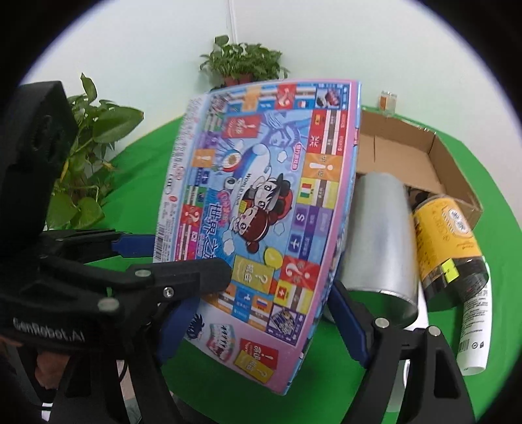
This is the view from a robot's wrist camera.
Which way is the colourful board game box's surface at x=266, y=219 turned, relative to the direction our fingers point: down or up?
up
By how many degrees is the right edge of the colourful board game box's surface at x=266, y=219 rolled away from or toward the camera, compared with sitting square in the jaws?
toward by 27 degrees
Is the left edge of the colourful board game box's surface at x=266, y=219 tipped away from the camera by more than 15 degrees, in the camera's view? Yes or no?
yes
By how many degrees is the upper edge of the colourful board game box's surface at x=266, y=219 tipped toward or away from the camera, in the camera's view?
away by 4 degrees
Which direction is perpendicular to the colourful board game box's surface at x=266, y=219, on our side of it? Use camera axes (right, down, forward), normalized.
(-0.46, -0.09, -0.88)
